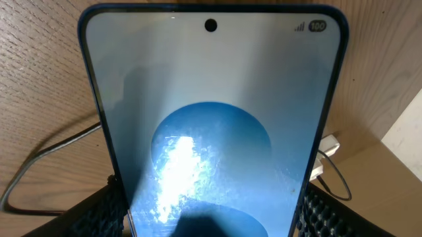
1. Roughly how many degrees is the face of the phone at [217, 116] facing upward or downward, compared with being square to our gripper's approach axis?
0 degrees.
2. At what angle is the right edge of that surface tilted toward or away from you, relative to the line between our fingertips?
1 degree toward me.
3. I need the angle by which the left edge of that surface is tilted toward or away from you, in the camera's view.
0 degrees.
